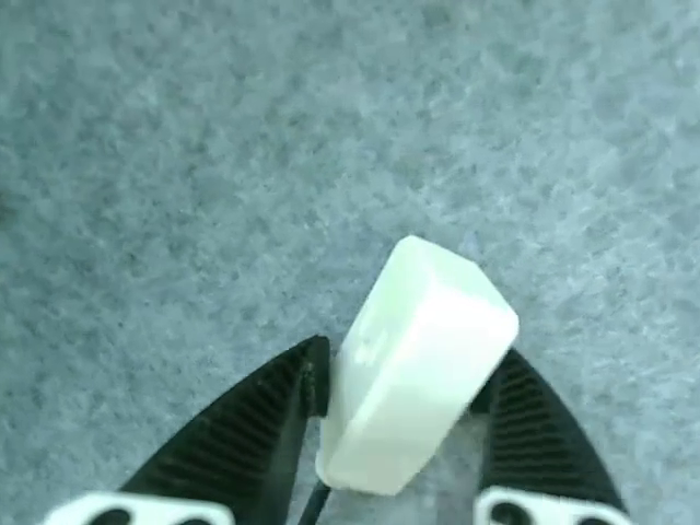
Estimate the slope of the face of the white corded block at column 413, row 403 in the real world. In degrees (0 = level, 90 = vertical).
14°.
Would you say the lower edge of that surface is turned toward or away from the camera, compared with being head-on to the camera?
Away from the camera.
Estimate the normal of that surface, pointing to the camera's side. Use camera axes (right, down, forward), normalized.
(-0.01, 0.47, -0.88)
